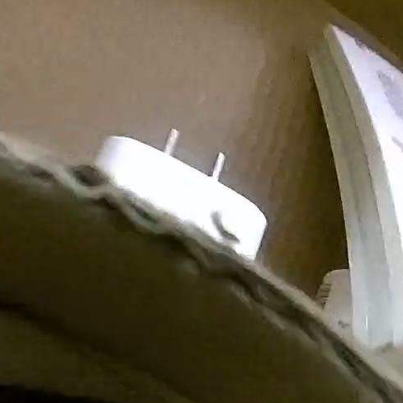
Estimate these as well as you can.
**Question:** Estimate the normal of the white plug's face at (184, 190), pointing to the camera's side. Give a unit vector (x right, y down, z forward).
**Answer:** [0.35, -0.43, -0.83]

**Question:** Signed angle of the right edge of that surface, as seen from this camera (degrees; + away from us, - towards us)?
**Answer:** 21

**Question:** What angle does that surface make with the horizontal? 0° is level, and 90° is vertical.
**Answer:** 14 deg

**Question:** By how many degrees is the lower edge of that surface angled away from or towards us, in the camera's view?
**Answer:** 28 deg towards

